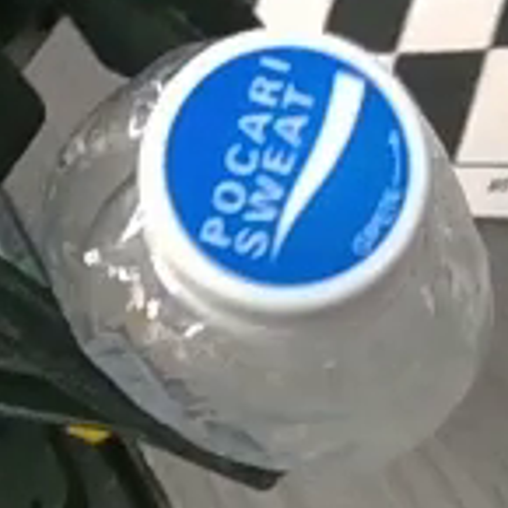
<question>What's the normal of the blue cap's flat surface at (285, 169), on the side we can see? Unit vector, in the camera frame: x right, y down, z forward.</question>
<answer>(-0.02, -0.17, -0.99)</answer>
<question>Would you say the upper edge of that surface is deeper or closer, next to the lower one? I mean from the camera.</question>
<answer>Deeper.</answer>
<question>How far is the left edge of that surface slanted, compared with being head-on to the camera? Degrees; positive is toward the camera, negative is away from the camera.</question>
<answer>0</answer>
